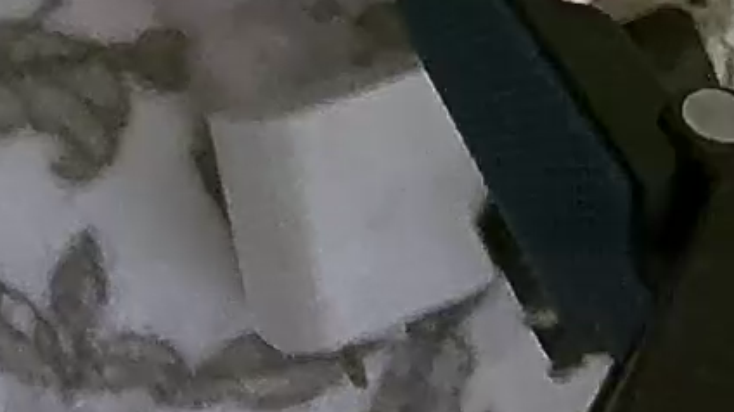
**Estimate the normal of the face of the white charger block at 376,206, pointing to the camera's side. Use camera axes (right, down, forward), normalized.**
[0.42, 0.18, -0.89]

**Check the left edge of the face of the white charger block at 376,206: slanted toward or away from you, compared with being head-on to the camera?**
Toward me.

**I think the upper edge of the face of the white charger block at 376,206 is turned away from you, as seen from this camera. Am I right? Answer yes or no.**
No.

